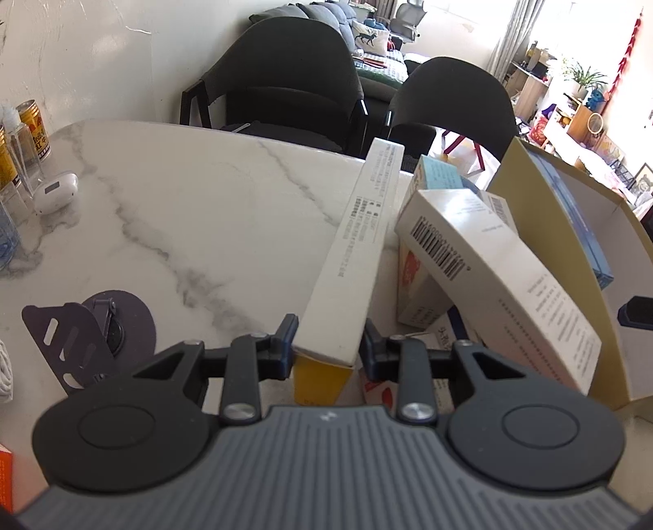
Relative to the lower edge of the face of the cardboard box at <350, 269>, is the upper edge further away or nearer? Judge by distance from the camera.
further away
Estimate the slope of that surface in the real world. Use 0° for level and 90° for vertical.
7 degrees
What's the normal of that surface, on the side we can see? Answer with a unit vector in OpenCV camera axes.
(0.06, -0.62, -0.78)
